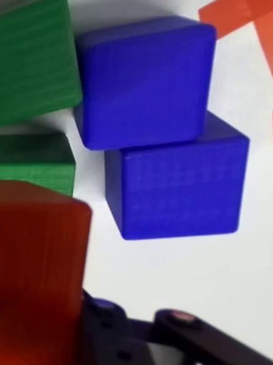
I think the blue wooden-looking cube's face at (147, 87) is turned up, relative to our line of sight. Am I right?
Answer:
no
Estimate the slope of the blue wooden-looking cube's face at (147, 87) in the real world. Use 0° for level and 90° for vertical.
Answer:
0 deg
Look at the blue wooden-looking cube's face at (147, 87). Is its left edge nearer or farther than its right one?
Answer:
nearer
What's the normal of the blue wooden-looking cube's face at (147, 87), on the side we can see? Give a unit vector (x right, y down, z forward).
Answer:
(0.21, 0.41, -0.89)
